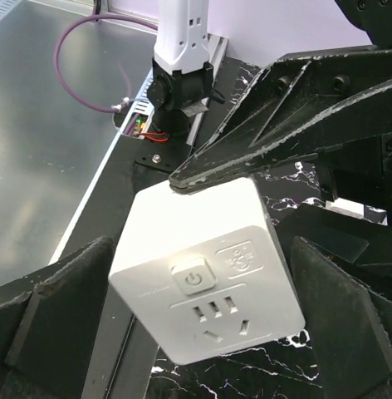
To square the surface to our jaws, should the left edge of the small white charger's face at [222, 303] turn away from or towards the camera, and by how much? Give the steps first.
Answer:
Normal (right, down, forward): (-0.01, 0.46, -0.89)
Line between the fingertips: (1.00, -0.01, -0.03)
Result: Turn it away from the camera by 1 degree
